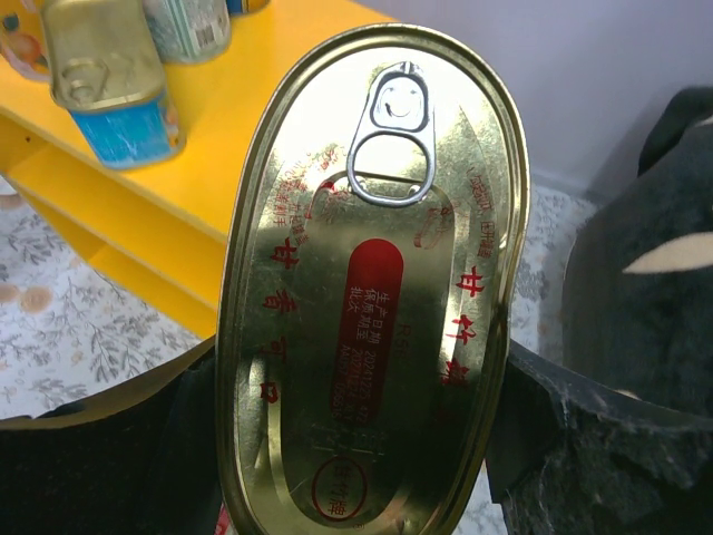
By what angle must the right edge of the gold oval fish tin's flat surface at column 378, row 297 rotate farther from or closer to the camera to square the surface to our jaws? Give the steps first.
Normal (right, down, forward): [-0.02, -0.03, -1.00]
Line between the fingertips: [1.00, 0.00, -0.02]
Result: 0°

